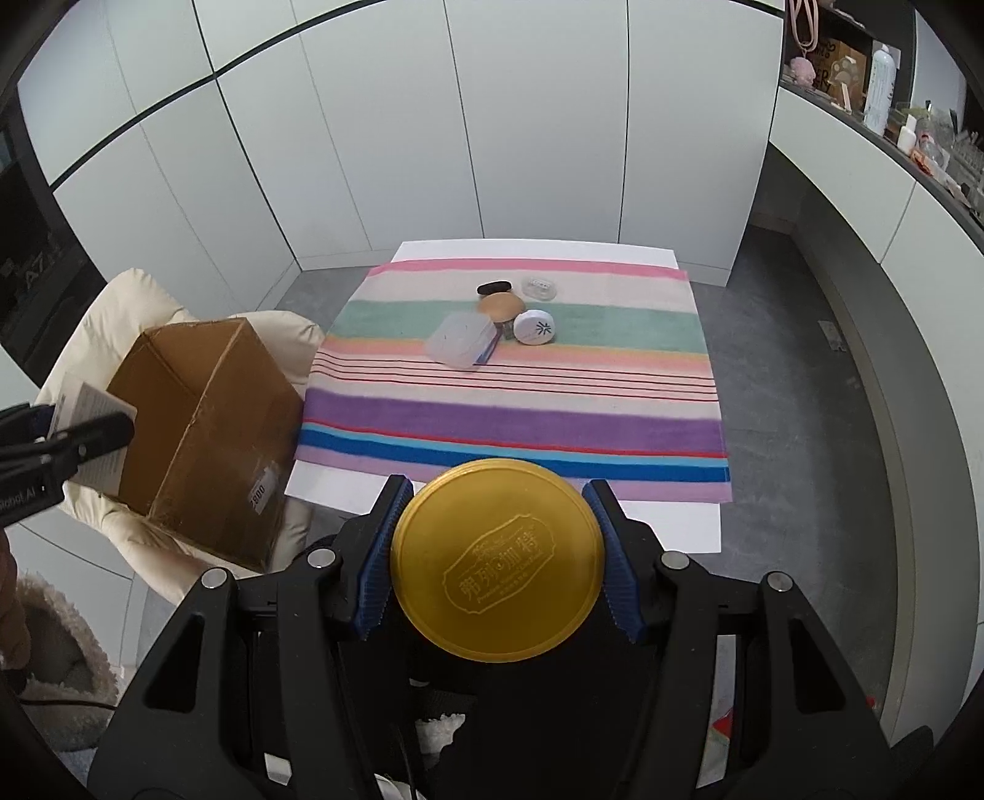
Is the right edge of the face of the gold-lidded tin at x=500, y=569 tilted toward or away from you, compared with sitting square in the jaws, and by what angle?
away by 1 deg
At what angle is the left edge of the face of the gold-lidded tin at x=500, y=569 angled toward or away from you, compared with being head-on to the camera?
toward by 3 deg
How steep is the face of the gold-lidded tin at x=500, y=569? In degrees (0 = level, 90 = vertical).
20 deg
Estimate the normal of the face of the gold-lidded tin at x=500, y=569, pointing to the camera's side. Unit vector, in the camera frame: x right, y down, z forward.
(0.02, -0.25, -0.97)
